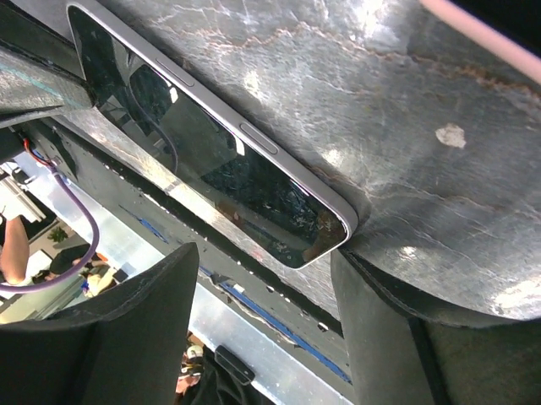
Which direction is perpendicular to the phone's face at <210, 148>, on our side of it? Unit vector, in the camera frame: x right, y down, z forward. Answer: [-0.58, 0.64, -0.50]
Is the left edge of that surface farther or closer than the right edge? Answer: farther
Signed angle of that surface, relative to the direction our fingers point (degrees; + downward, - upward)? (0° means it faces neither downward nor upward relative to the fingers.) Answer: 3
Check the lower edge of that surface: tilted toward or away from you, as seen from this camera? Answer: away from me
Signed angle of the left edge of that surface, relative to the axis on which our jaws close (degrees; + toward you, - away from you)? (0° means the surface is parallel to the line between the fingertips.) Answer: -36
